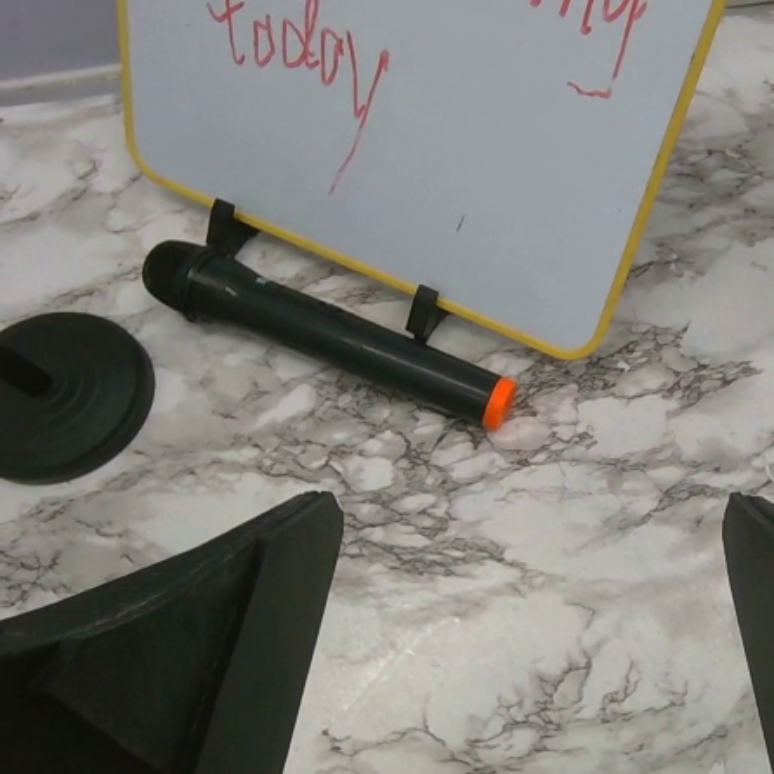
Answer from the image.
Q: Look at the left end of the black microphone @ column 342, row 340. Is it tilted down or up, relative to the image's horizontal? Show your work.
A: Ends: left column 146, row 258; right column 509, row 409
Result: up
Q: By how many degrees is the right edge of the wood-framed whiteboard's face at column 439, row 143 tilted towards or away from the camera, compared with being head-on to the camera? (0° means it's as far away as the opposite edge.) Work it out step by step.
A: Normal (right, down, forward): x=-0.52, y=0.40, z=-0.75
Result: towards by 28°
